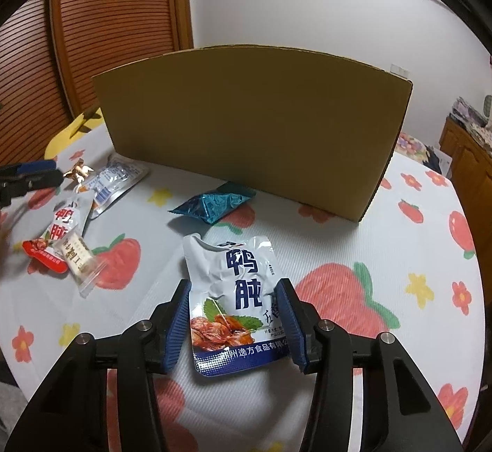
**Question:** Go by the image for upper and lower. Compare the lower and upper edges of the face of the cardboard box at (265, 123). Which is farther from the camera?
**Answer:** Lower.

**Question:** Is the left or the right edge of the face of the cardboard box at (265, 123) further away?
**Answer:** Left.

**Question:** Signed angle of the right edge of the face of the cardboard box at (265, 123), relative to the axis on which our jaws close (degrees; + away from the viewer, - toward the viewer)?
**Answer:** -26

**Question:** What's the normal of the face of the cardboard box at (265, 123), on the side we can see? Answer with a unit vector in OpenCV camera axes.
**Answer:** (-0.42, 0.71, -0.56)

